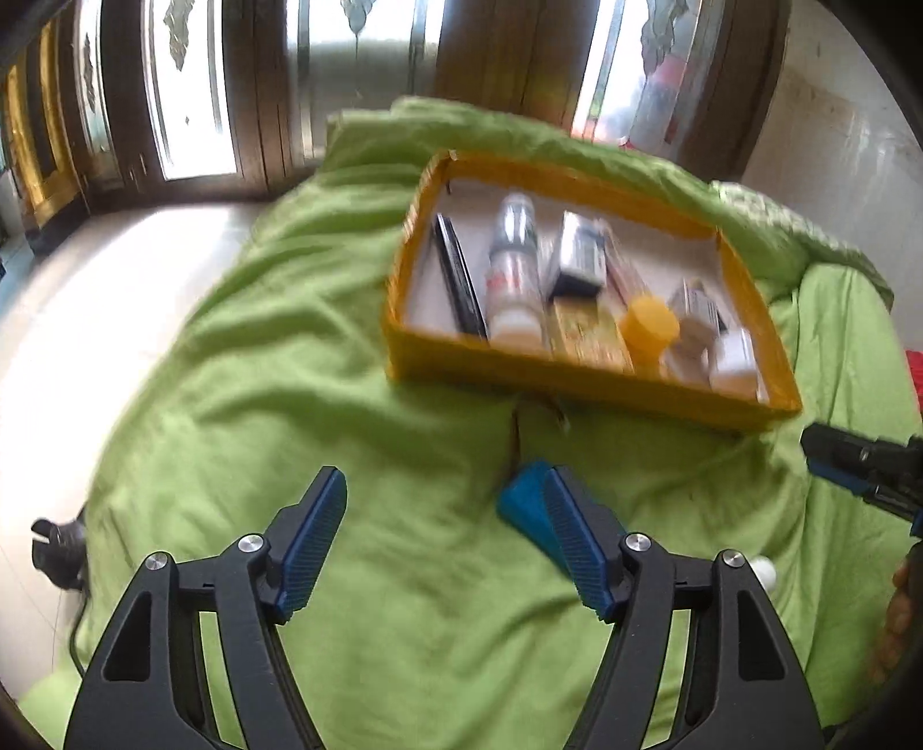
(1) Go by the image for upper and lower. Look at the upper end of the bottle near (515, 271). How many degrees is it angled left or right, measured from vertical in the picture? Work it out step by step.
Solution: Ends: upper (514, 194); lower (513, 349)
Result: 0°
